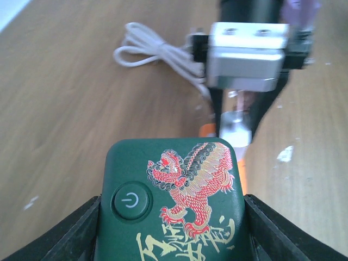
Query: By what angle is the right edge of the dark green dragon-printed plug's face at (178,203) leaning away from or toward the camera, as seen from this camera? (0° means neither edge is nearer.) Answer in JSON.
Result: {"direction": "away", "degrees": 3}
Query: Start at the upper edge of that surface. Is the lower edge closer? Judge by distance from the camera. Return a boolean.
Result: true
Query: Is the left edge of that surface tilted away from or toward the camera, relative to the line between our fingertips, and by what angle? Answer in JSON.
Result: {"direction": "toward", "degrees": 2}
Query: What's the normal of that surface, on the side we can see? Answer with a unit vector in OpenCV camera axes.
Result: [0.03, -0.51, -0.86]
